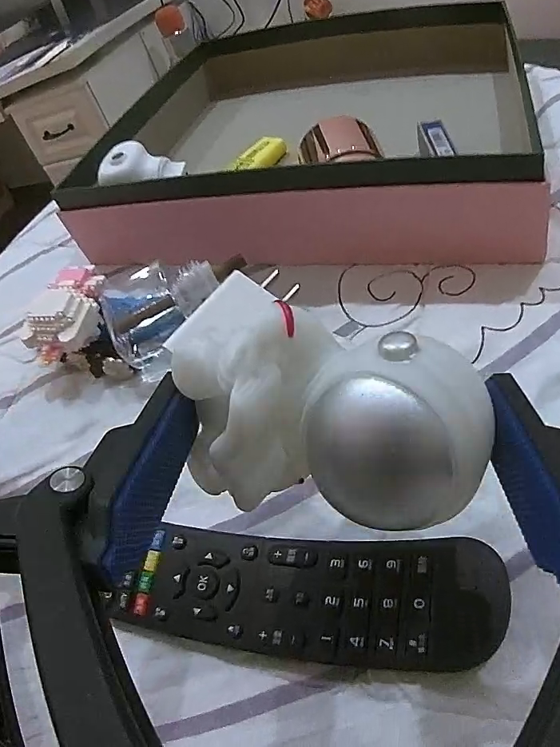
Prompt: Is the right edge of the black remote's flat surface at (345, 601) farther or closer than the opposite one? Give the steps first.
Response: Normal (right, down, forward): [-0.33, -0.53, -0.78]
Result: Closer

